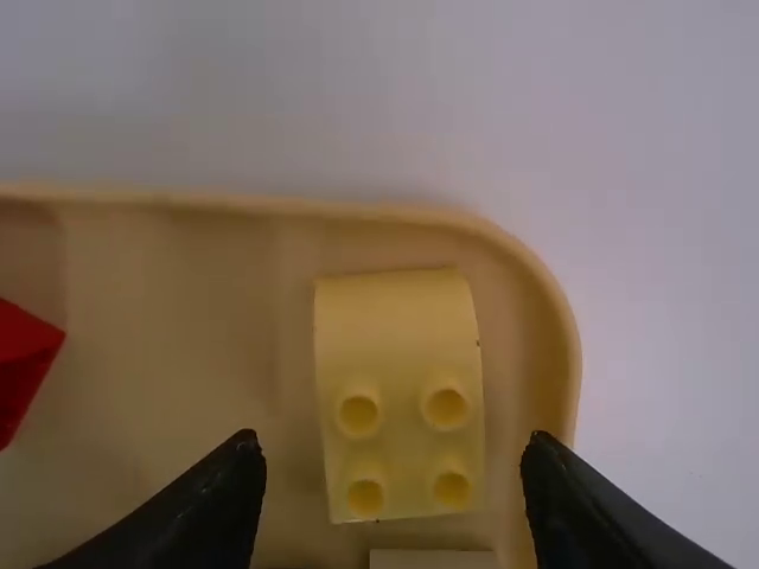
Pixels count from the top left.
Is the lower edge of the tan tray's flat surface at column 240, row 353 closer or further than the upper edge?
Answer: further
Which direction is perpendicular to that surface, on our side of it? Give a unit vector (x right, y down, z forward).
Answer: x=-0.03, y=0.11, z=-0.99
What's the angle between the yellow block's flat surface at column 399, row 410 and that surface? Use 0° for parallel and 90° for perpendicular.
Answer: 10 degrees
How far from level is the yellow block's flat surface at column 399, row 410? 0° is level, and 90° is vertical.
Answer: 9 degrees
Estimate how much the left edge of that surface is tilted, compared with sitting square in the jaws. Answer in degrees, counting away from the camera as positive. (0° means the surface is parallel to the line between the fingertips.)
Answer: -1
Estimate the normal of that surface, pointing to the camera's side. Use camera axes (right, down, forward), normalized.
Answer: x=-0.02, y=-0.06, z=-1.00
